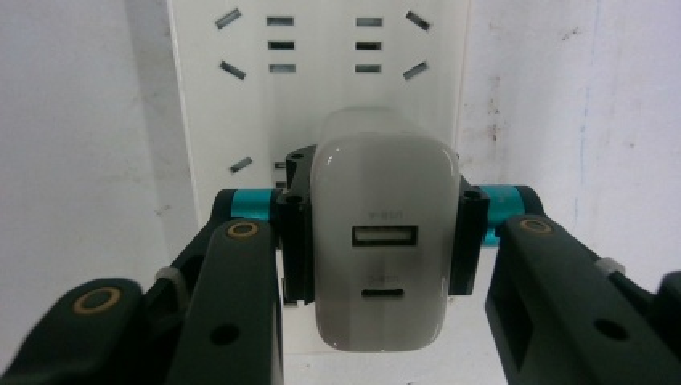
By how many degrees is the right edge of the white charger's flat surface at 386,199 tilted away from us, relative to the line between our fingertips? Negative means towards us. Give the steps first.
Normal (right, down, forward): (0.02, 0.32, -0.95)
Line between the fingertips: (1.00, 0.01, 0.01)
Result: 1

